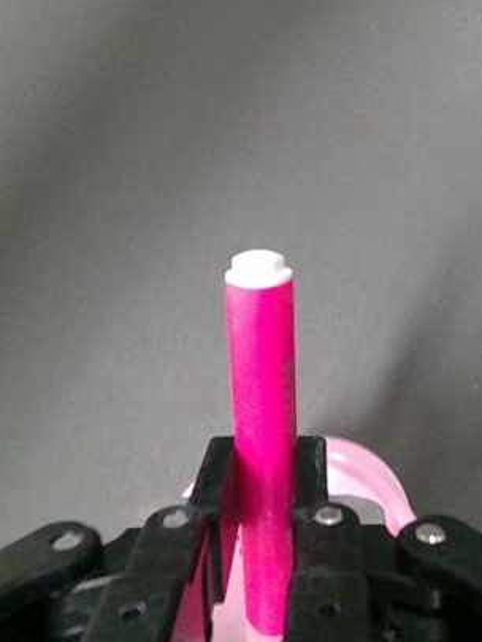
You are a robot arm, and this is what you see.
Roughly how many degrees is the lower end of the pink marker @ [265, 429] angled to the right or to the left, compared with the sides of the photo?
Right by 1 degree.
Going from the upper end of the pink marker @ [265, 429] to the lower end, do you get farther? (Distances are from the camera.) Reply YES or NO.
YES
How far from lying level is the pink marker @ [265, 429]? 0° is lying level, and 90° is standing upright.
27 degrees.
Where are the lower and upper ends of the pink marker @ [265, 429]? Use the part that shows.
[268, 635] and [261, 250]
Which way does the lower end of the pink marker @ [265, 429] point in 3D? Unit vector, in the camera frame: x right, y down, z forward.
(0.03, 0.94, 0.33)
